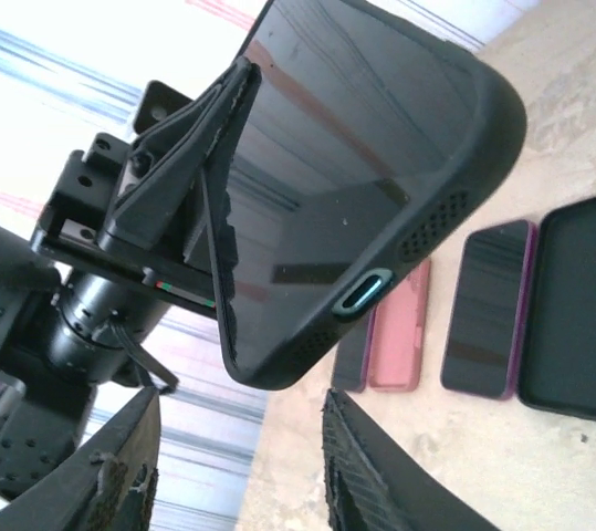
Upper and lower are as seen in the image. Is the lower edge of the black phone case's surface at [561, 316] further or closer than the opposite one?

Closer.

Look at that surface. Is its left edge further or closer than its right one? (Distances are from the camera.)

Further.

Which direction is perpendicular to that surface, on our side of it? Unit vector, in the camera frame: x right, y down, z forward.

x=-0.88, y=-0.33, z=-0.35

